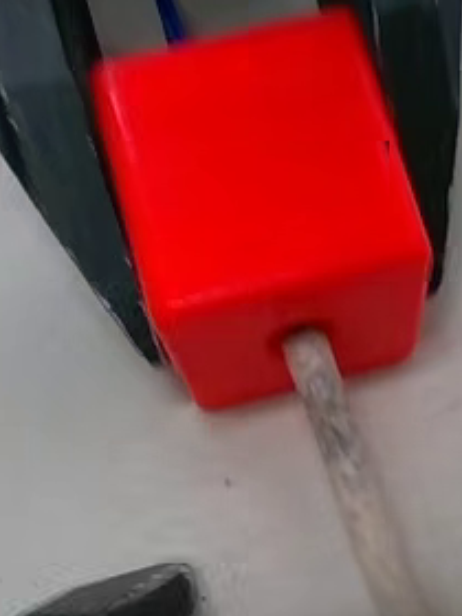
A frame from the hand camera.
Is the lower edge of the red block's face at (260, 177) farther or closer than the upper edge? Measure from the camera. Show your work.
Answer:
Normal (right, down, forward): (-0.15, -0.42, -0.90)
Result: Closer.
